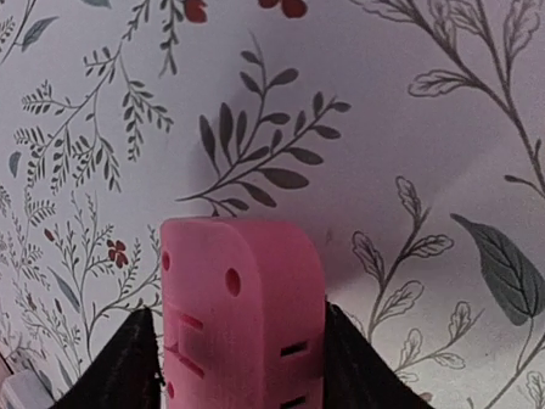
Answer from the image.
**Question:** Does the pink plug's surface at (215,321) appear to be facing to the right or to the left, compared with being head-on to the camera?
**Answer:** To the left

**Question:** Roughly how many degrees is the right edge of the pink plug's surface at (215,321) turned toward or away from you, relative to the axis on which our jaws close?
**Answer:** 52 deg toward me

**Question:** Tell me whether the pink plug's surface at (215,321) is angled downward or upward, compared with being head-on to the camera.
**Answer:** Downward

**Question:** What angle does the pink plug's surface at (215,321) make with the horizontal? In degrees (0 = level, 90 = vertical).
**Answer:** 19 deg

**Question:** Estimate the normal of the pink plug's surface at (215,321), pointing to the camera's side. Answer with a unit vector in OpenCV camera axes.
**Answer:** x=-0.73, y=0.08, z=-0.68

